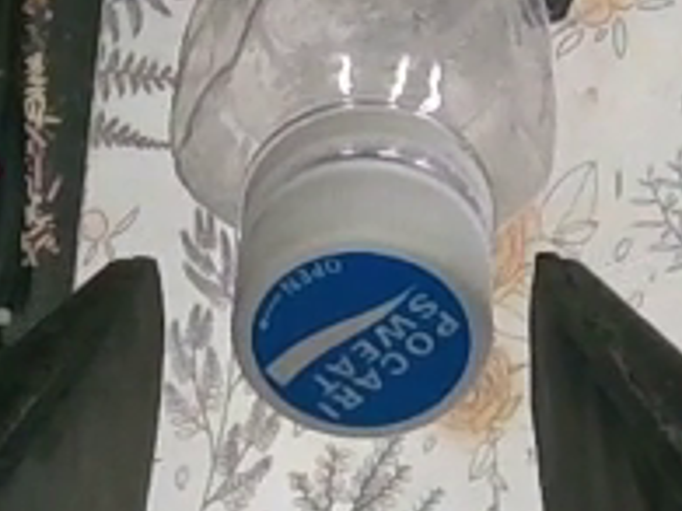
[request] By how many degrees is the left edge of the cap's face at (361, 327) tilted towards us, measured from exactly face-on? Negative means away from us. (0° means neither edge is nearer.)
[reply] 2
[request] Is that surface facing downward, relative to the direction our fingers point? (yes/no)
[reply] No.
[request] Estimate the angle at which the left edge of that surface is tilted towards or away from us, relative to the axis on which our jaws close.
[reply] 2° towards.
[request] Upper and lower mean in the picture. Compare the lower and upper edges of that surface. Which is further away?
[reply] Lower.
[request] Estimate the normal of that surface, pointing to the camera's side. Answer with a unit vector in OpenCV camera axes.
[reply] (0.01, 0.49, -0.87)
